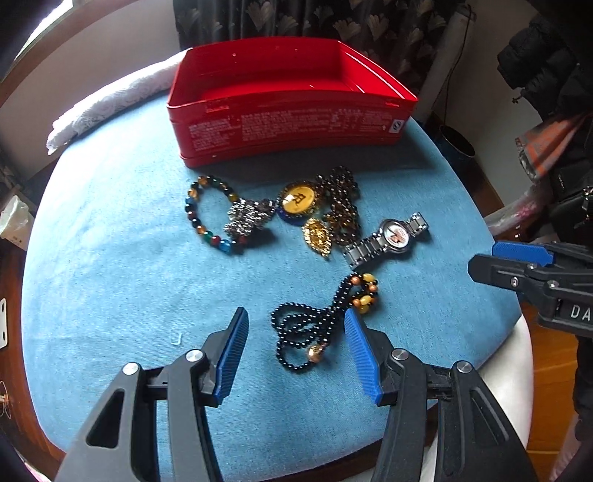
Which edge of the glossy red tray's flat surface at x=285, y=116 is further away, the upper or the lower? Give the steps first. Normal (right, down, forward): (0.29, 0.85, -0.43)
Result: Lower
